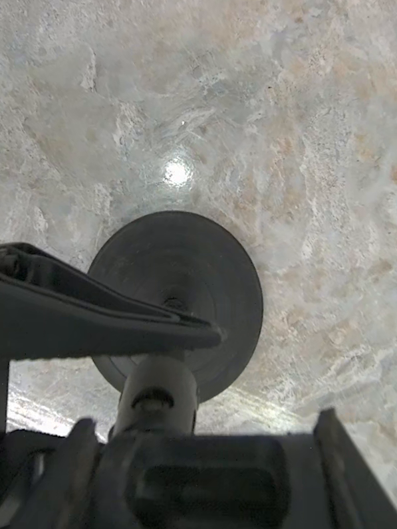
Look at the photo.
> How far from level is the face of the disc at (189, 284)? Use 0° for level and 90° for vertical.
2°
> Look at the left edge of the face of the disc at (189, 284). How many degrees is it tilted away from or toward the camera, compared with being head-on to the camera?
3° toward the camera
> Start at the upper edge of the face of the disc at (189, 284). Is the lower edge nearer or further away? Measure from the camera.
Further away
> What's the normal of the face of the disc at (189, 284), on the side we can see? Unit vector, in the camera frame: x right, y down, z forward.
(0.07, 0.10, -0.99)
